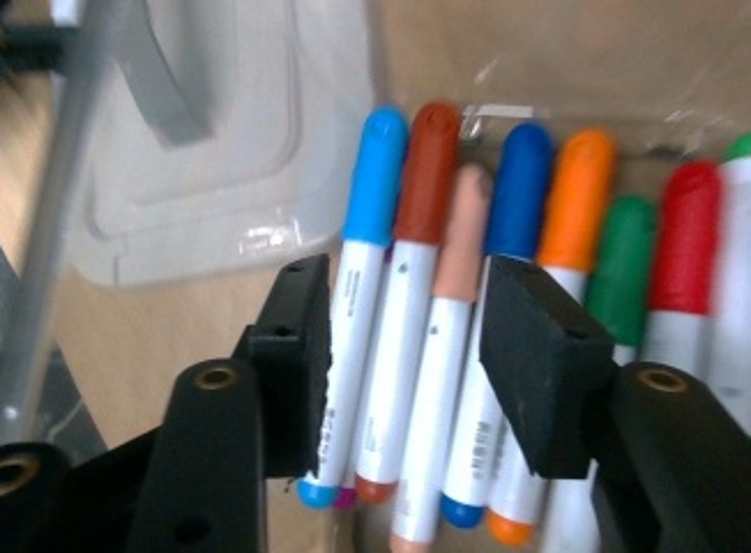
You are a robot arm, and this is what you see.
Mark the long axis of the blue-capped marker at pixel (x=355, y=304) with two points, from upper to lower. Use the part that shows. (x=384, y=107) and (x=325, y=508)
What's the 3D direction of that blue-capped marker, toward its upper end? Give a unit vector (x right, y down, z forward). [0.15, -0.99, -0.01]
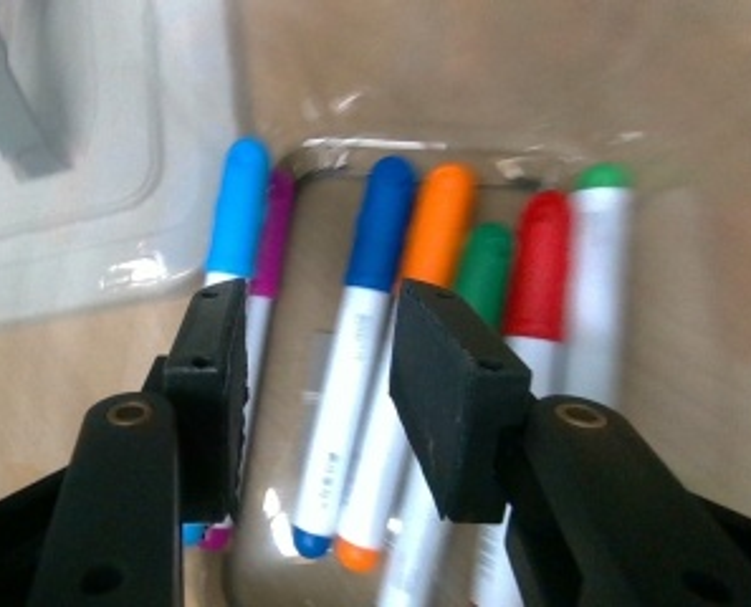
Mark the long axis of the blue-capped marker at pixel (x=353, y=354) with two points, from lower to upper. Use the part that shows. (x=305, y=557) and (x=399, y=158)
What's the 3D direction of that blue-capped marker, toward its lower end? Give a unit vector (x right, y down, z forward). [-0.22, 0.97, -0.12]
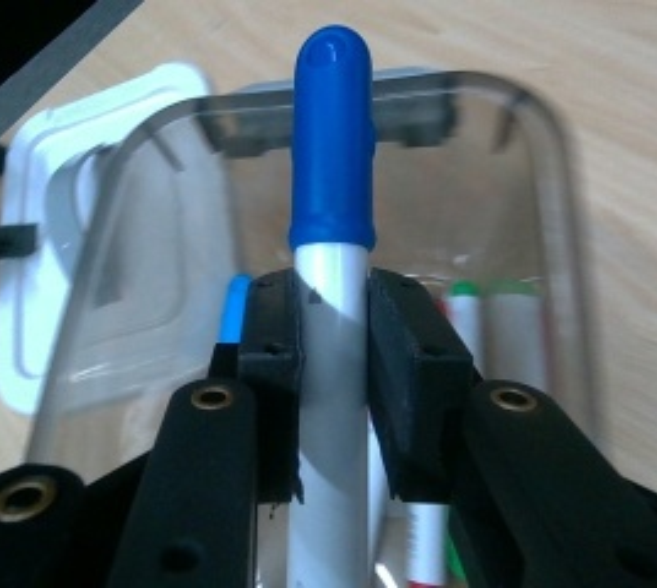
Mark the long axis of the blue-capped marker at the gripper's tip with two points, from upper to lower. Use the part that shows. (x=328, y=26) and (x=339, y=250)
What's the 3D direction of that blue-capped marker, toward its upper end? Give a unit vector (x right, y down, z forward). [-0.04, -0.99, 0.13]
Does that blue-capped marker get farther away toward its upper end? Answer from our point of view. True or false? true
